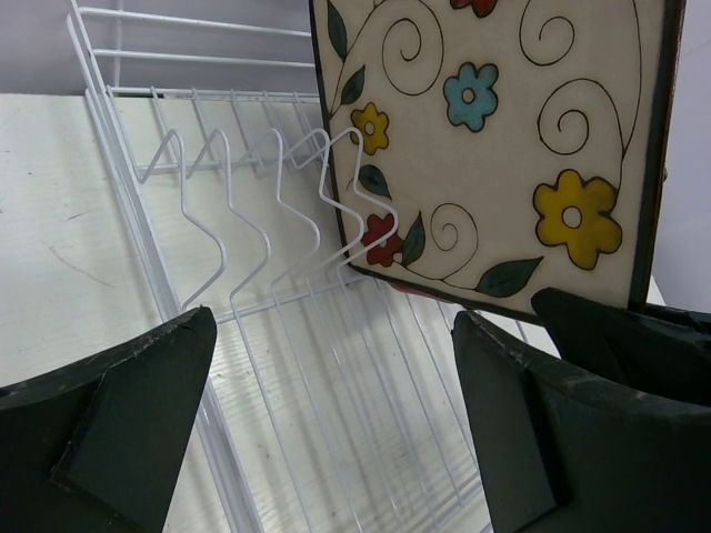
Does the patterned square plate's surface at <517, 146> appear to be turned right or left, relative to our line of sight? left
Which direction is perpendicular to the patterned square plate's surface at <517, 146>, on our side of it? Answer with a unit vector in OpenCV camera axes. [-0.70, 0.31, -0.64]
